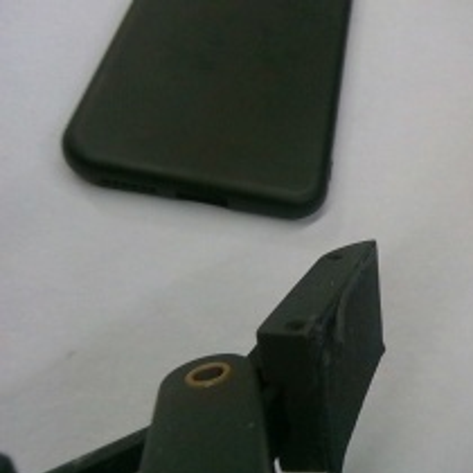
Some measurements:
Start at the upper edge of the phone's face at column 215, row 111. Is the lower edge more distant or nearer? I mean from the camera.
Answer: nearer
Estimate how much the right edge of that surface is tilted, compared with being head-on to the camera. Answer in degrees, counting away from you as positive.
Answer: 2
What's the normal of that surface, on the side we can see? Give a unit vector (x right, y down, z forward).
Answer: [0.02, -0.50, -0.86]
